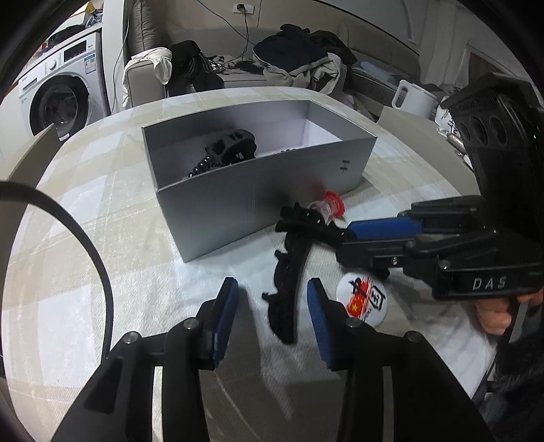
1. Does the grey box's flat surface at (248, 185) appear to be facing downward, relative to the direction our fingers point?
yes
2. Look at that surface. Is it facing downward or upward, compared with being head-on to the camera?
downward
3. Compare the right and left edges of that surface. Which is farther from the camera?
the right edge
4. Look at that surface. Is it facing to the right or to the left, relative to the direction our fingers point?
to the right
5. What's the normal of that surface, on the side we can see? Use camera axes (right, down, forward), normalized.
x=0.51, y=0.64, z=-0.58
